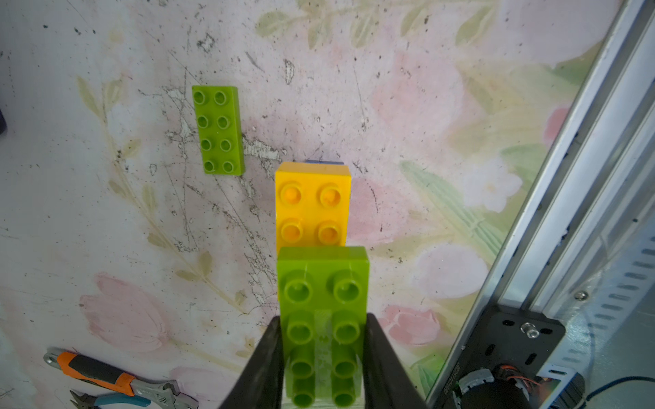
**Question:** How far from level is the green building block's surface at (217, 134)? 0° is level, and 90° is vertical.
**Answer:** 2°

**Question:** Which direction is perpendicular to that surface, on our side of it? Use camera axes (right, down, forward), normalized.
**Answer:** [-0.04, 0.36, -0.93]

